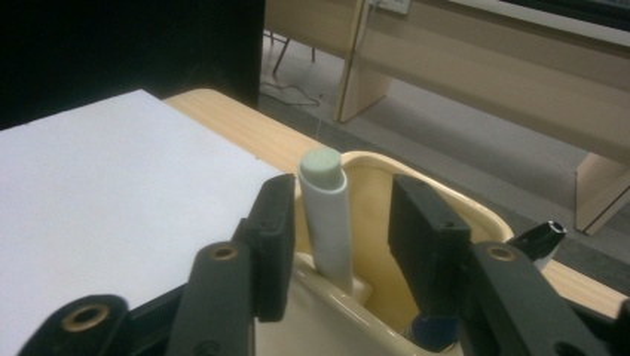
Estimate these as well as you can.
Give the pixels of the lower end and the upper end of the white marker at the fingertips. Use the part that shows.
339,297 and 319,147
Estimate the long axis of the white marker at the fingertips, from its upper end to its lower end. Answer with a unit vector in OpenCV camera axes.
x=0.13, y=0.95, z=0.28
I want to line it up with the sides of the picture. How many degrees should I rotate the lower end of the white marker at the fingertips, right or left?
Turn it 7° left
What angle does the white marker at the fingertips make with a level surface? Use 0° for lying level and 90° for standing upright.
61°
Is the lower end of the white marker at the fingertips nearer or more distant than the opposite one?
More distant
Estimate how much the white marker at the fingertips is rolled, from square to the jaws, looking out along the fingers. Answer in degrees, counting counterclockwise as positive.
8
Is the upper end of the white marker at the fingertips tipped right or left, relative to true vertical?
Left
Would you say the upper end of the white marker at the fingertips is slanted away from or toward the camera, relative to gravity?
Away from the camera
